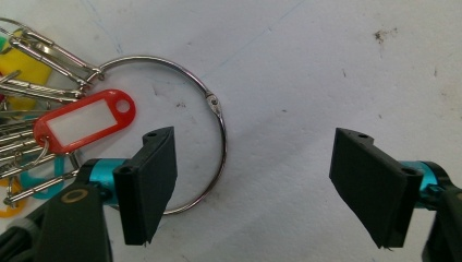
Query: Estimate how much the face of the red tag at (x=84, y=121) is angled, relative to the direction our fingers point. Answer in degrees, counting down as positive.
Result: -6
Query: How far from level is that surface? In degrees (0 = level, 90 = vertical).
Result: 20°
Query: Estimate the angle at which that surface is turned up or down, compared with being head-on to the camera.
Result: 9° down
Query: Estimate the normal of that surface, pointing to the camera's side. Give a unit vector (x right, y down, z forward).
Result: x=0.36, y=0.18, z=-0.91
